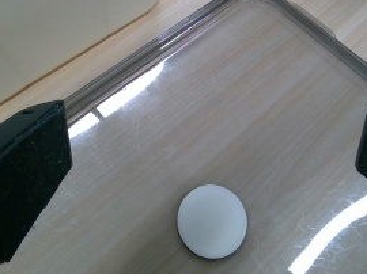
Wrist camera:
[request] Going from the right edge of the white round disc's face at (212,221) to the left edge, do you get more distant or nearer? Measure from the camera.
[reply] nearer
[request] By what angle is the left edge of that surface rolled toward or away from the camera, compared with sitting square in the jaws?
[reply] toward the camera by 6 degrees
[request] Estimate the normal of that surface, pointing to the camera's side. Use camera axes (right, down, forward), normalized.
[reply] (0.08, -0.33, -0.94)
